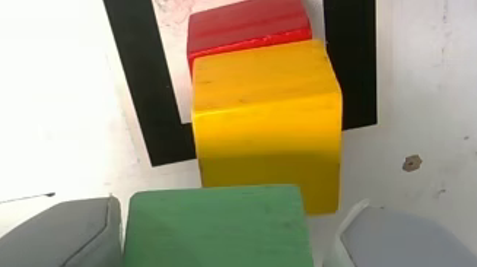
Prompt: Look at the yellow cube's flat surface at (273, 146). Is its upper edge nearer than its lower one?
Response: Yep.

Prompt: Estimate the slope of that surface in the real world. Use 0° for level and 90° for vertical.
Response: 4 degrees.

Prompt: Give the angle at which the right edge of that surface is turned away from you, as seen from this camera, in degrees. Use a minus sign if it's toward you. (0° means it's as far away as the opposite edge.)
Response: 4

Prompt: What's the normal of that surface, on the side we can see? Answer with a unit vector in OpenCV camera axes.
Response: x=0.01, y=0.42, z=-0.91

